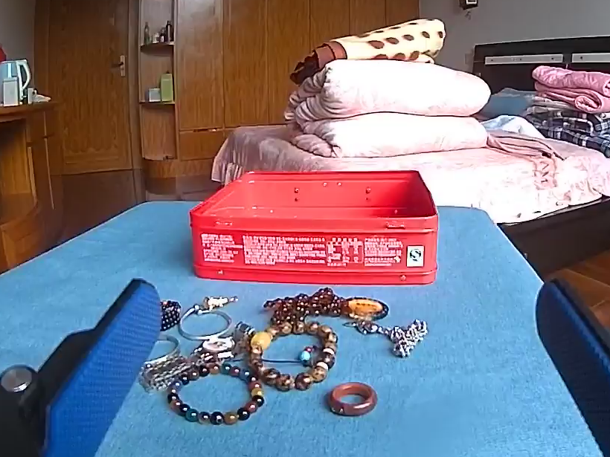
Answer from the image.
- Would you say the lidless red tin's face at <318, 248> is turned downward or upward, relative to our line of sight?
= Down.
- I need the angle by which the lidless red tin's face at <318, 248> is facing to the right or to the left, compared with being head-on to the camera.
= Left by 8 degrees.
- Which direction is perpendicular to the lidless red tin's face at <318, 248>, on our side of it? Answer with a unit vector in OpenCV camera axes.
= [-0.16, 0.29, -0.94]
